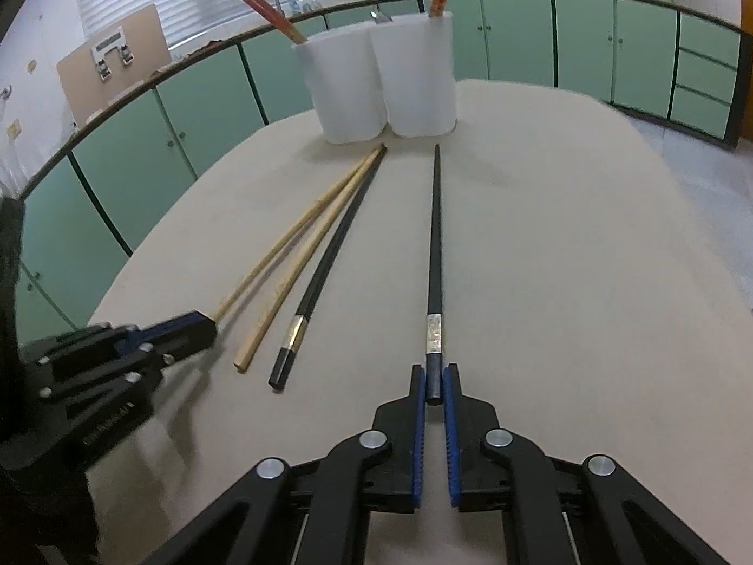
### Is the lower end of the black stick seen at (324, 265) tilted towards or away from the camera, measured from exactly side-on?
towards

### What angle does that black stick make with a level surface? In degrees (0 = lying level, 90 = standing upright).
1 deg

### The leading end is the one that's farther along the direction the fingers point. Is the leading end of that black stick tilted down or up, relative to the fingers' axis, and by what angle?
up by 34 deg

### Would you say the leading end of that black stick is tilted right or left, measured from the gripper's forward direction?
right

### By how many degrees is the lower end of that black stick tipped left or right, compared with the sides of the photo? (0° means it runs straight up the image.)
left by 25 deg

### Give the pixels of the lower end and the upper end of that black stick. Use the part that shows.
(274, 390) and (386, 146)

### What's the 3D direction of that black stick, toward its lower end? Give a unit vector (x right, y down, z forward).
x=-0.23, y=0.74, z=-0.63

